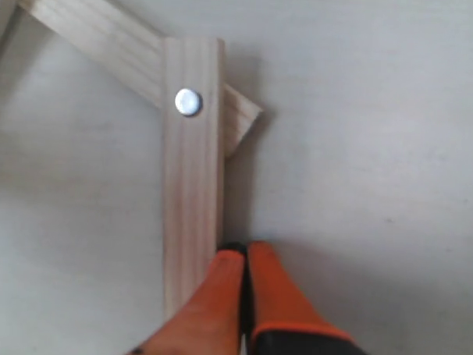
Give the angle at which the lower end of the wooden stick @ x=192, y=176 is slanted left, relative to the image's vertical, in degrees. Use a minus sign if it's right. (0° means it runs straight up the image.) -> 3
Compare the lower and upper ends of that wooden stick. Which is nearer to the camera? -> upper
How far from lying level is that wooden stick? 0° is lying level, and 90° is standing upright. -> 2 degrees
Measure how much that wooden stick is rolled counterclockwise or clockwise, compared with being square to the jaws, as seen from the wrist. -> clockwise by 3 degrees
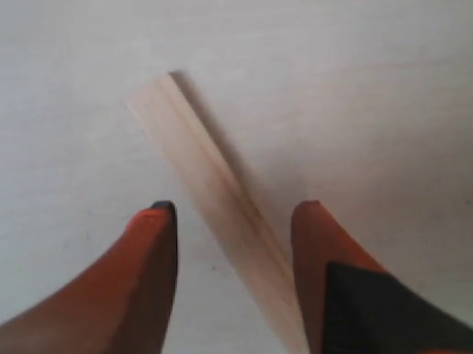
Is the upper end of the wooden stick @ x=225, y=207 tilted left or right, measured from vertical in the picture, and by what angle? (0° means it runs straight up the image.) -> left by 31 degrees
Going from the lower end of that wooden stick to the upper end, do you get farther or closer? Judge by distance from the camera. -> closer
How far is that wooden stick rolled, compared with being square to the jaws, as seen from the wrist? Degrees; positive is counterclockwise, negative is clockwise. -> 33
